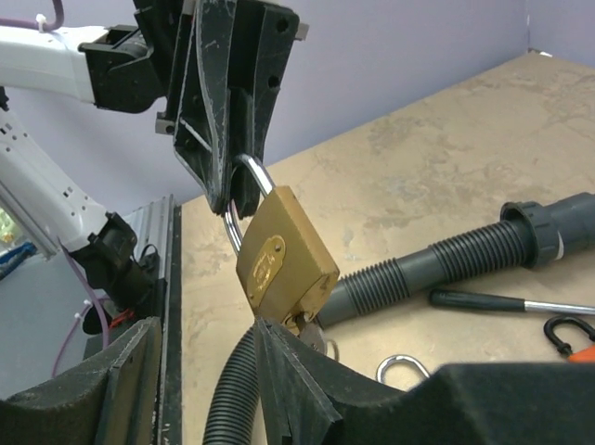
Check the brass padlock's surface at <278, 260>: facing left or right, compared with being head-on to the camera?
Left.
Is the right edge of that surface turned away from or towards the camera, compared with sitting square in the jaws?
Towards.
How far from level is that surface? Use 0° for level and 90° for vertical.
51°.
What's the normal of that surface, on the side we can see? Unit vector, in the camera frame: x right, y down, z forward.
(-0.76, -0.01, -0.64)
